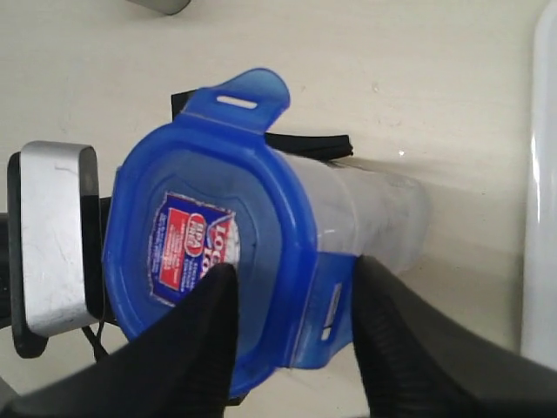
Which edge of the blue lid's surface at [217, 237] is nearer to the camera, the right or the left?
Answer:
right
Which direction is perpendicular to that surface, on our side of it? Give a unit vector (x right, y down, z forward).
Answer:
(-0.59, 0.03, -0.81)
